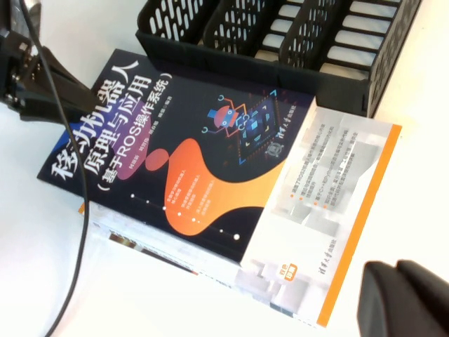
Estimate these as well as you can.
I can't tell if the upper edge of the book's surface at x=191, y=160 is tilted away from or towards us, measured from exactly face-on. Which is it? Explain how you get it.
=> Normal (right, down, forward): x=-0.24, y=-0.42, z=-0.87
Result: away
